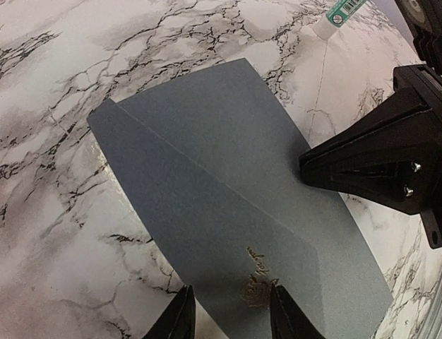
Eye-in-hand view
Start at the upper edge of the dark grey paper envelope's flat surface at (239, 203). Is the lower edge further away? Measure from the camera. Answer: no
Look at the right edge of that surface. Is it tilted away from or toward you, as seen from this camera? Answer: away from me
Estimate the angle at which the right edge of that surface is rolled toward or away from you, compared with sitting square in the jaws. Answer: away from me by 21°
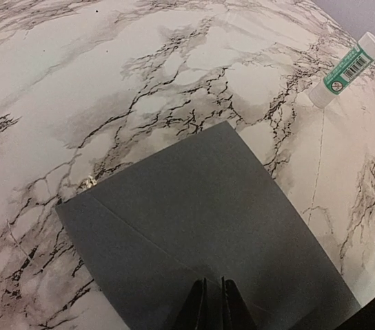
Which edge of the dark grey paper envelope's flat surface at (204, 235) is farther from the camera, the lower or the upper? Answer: the upper edge
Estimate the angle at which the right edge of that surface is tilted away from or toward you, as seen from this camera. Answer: away from me by 16°
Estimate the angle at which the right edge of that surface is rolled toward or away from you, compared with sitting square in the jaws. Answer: away from me by 19°
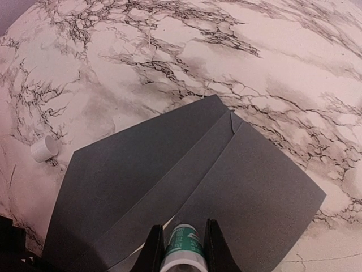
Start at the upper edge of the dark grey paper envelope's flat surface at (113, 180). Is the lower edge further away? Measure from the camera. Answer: no
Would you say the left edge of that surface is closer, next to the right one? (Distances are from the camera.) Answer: no
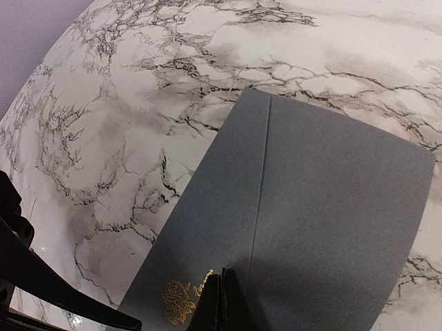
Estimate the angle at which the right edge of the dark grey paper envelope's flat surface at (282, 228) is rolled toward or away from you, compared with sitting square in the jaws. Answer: toward me by 23°
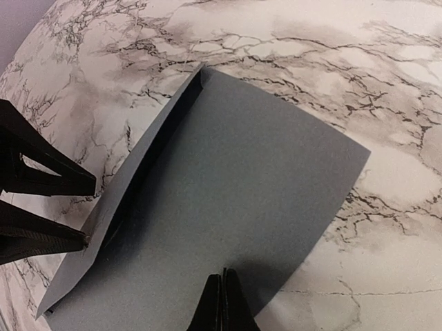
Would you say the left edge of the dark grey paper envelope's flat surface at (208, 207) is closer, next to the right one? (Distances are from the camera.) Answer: no
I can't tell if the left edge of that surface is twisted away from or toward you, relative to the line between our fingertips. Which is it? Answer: away from me
